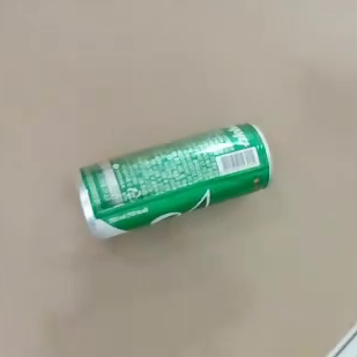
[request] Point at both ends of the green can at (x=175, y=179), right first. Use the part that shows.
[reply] (x=269, y=154) and (x=82, y=208)
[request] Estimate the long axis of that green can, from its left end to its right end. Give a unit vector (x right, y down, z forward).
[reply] x=0.94, y=-0.27, z=0.21
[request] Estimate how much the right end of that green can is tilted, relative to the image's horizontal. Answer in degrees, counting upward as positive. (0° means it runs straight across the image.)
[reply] 16
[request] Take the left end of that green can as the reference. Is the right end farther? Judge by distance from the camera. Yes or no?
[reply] Yes
